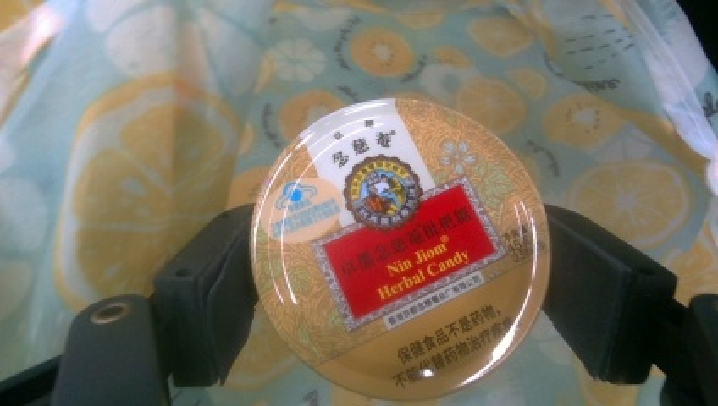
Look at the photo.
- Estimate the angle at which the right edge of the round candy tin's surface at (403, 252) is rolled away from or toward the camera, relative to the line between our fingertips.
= away by 2 deg
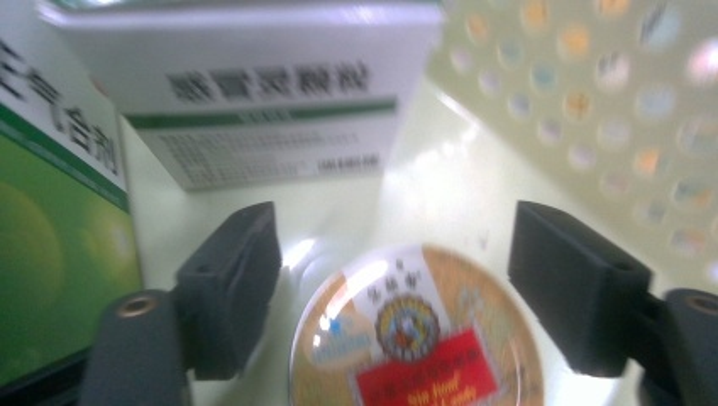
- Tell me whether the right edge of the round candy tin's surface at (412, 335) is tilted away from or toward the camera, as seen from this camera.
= away
